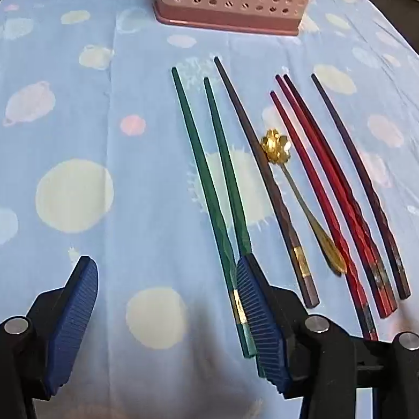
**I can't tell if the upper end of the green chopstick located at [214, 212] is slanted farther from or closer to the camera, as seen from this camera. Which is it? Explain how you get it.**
Ends: upper [173, 67]; lower [249, 357]
Axis, lower to upper (right, down, forward): x=-0.22, y=-0.86, z=0.45
Result: Farther.

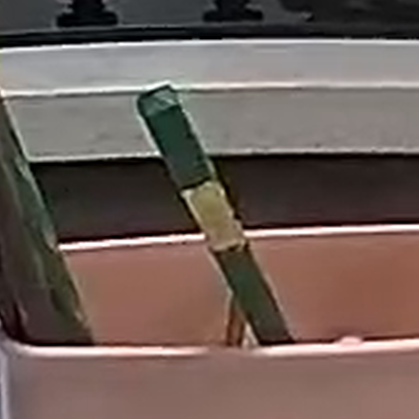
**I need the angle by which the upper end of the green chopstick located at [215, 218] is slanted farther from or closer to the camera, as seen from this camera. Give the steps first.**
Ends: upper [151, 89]; lower [276, 347]
Axis, lower to upper (right, down, forward): x=-0.30, y=-0.64, z=-0.70
Result: 46° closer.

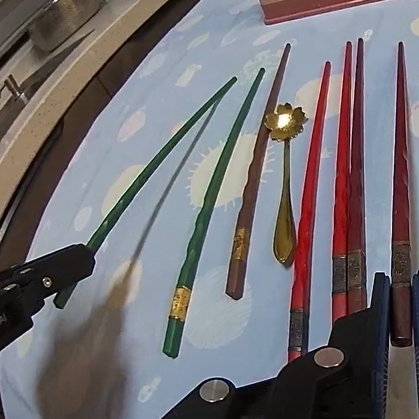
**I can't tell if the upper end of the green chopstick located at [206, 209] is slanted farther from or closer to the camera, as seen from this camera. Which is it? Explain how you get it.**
Ends: upper [264, 68]; lower [169, 357]
Axis, lower to upper (right, down, forward): x=0.29, y=-0.82, z=0.49
Result: Farther.

